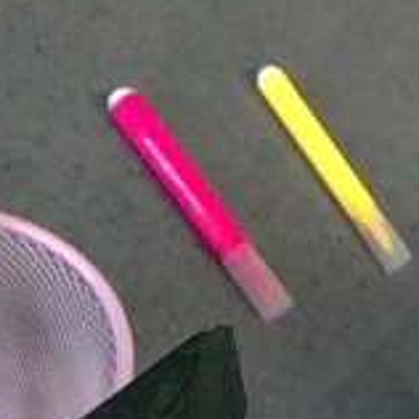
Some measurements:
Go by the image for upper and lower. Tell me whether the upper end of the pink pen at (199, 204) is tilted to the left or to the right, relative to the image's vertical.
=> to the left
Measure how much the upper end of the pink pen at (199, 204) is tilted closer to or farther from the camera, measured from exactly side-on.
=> 20° farther from the camera
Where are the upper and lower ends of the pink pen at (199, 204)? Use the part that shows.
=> (116, 90) and (280, 313)
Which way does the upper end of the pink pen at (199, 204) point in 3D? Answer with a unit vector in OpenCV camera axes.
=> [-0.55, -0.77, 0.33]
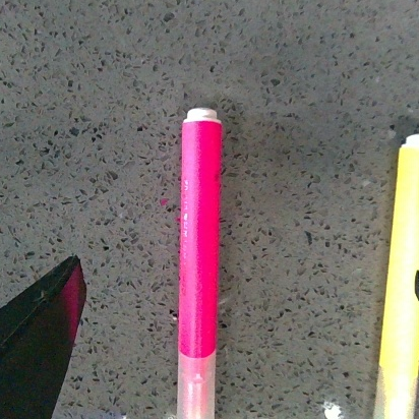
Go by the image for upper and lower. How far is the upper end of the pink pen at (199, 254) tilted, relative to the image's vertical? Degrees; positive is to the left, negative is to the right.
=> -1
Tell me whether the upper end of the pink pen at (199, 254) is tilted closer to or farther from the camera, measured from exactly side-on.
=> closer to the camera
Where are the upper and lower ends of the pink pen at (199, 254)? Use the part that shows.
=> (201, 109) and (196, 418)
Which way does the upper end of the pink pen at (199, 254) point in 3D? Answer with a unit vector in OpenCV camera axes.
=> [0.02, -1.00, -0.07]
